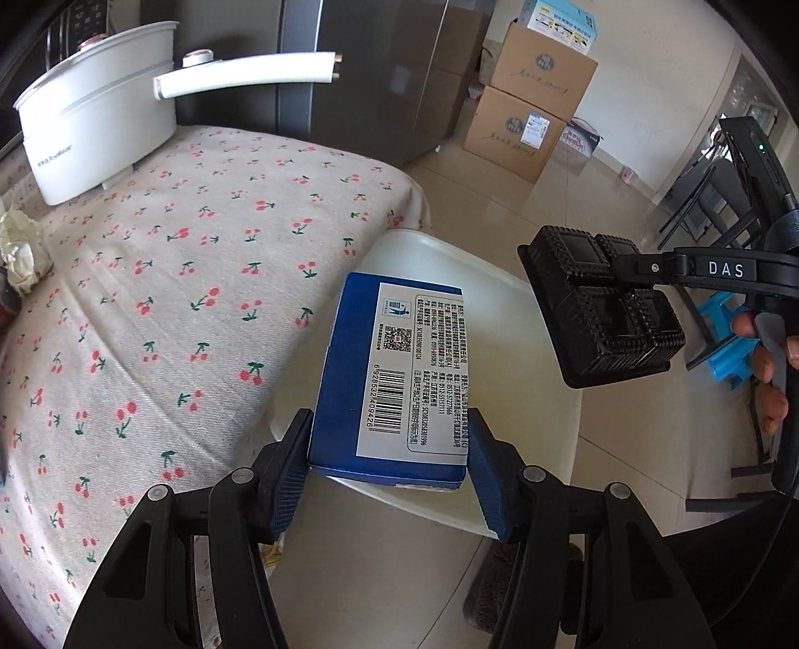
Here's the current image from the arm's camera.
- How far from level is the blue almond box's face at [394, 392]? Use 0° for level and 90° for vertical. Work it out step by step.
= Normal (right, down, forward): [0.13, -0.55, -0.82]
Up: [0.19, -0.58, -0.80]
Result: 4 degrees
